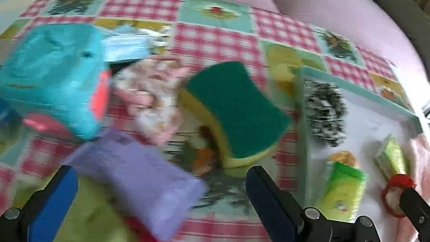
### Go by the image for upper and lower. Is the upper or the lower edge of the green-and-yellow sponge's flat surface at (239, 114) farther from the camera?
the upper edge

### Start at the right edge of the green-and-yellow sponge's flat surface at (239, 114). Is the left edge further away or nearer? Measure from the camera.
nearer

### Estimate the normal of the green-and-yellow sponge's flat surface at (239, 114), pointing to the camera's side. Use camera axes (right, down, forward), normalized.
x=0.20, y=-0.47, z=-0.86

